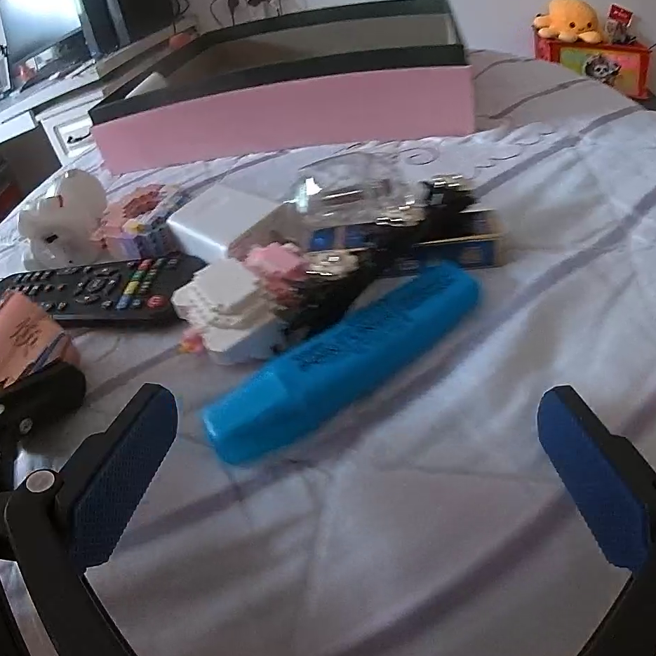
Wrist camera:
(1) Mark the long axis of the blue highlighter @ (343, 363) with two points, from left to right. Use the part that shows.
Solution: (213, 447) and (471, 273)
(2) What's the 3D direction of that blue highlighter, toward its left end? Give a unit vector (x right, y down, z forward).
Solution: (-0.82, 0.53, -0.23)
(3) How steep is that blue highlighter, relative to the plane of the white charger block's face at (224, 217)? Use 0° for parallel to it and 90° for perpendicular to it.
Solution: 1 degree.
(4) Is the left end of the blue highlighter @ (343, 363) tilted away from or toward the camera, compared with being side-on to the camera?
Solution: Toward.
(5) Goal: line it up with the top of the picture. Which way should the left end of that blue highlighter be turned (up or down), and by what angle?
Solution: Turn it up by 34 degrees.
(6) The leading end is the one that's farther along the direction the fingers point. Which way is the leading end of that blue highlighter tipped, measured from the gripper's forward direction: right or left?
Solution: Right.
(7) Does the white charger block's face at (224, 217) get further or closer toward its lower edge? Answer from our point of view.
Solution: Closer.
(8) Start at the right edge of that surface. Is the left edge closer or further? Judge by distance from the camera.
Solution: Further.
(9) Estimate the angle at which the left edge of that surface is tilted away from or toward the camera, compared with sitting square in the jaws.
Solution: Away by 8 degrees.
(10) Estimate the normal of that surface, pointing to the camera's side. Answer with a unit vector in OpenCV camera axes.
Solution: (-0.17, -0.63, -0.76)
